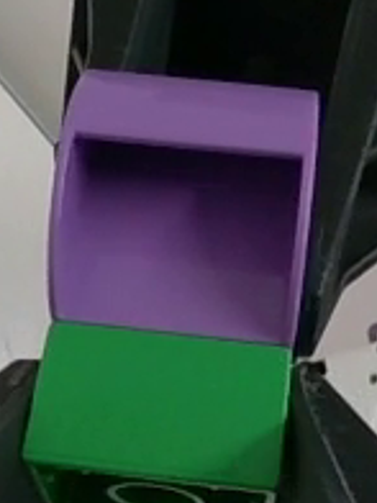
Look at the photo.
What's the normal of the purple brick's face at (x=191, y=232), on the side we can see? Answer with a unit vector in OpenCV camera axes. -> [-0.04, -0.26, -0.96]
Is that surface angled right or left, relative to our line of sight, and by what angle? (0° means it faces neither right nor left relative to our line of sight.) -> left by 2 deg
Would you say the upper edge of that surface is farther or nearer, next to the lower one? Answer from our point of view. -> farther
